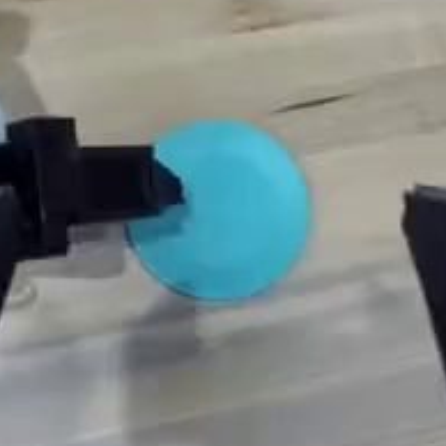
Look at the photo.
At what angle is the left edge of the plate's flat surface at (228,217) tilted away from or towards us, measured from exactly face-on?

Towards us by 5°.

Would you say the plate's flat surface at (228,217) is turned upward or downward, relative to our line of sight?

Upward.

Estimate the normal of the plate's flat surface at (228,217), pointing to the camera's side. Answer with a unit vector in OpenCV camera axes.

[0.07, -0.21, -0.98]

